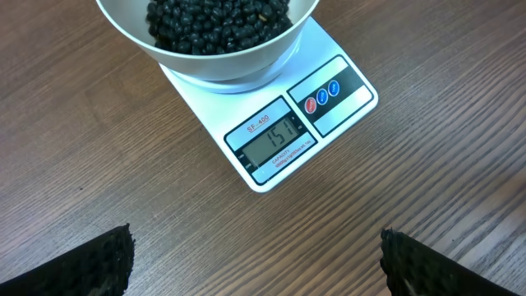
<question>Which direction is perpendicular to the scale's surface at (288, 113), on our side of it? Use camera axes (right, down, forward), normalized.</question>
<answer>[0.07, -0.16, -0.99]</answer>
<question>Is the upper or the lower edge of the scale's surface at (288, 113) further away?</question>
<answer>upper</answer>
